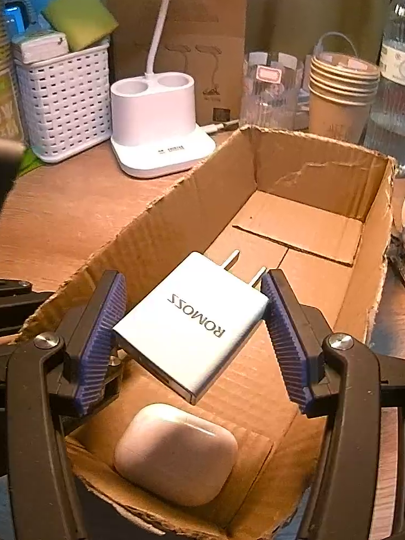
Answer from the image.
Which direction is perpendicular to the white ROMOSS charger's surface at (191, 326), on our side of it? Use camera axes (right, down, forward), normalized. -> (0.03, -0.53, -0.85)
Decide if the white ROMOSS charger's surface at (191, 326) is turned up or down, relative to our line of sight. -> up
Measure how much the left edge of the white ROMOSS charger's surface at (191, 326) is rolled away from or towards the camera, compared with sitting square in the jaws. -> 0°
